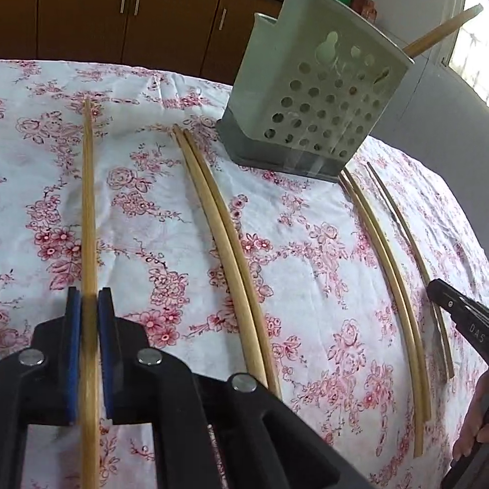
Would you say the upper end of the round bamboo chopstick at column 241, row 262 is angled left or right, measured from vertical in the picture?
left
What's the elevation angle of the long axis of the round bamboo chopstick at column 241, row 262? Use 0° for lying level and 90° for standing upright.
0 degrees
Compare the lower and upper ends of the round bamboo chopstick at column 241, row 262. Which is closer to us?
lower
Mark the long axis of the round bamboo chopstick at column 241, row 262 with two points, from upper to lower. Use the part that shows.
column 186, row 128 and column 276, row 401
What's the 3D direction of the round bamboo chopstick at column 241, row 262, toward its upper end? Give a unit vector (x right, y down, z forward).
x=-0.33, y=-0.82, z=0.47
